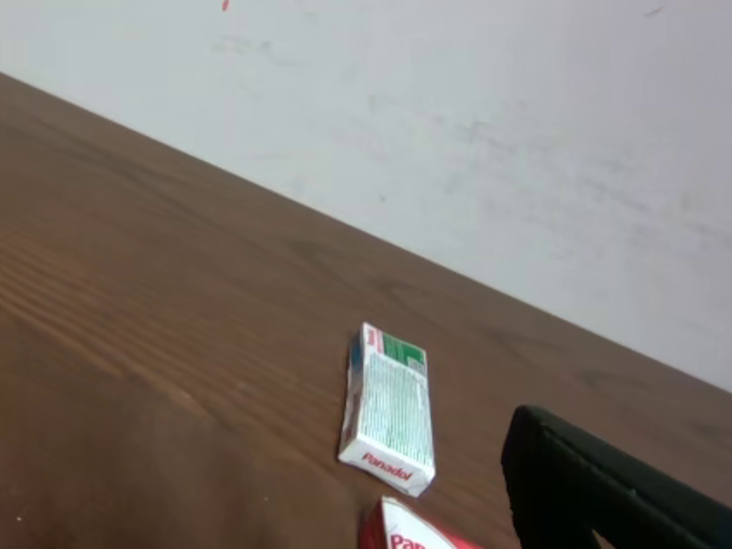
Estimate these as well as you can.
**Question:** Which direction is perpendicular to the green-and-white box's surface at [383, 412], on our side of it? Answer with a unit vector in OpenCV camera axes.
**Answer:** x=0.42, y=-0.80, z=-0.43

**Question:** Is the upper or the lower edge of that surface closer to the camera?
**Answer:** lower

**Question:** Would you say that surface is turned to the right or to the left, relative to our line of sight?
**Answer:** right

